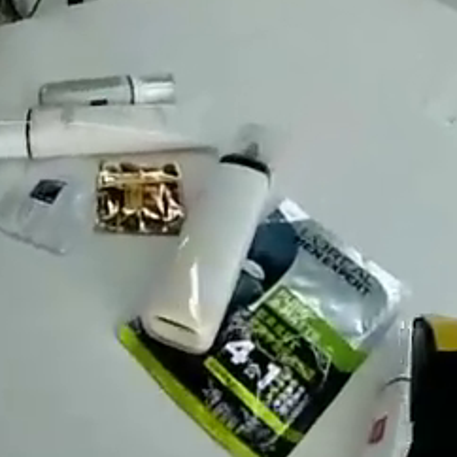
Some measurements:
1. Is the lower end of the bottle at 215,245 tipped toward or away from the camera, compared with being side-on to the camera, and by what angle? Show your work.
Ends: lower 171,345; upper 255,143
Axis, upper to lower (right, down, forward): x=-0.29, y=0.75, z=-0.59
Result: toward the camera by 36°
